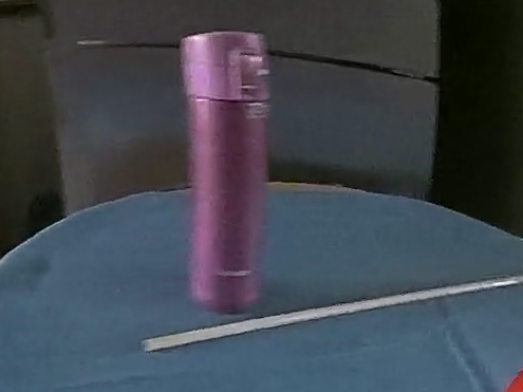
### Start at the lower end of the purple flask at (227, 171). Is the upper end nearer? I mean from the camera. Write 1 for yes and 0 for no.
1

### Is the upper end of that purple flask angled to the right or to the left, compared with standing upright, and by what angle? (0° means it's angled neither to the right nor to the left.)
2° left

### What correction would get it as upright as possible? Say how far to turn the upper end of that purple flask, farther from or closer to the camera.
Turn it 1° farther from the camera

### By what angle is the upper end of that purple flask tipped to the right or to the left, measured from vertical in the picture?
1° left

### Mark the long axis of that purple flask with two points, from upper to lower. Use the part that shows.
(220, 30) and (223, 314)

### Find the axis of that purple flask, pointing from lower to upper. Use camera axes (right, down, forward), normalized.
x=0.07, y=-0.94, z=-0.33

